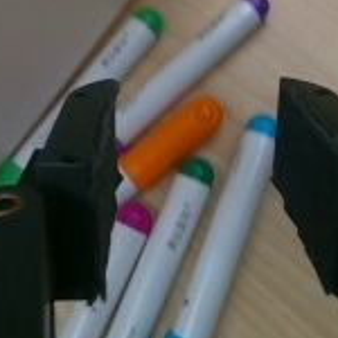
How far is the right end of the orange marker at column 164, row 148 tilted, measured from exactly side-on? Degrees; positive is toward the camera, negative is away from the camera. -3
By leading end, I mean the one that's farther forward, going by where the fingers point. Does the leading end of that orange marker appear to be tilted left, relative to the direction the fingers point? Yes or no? No
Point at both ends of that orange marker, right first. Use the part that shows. column 217, row 103 and column 110, row 194
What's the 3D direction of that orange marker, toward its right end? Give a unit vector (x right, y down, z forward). (0.76, -0.65, 0.03)
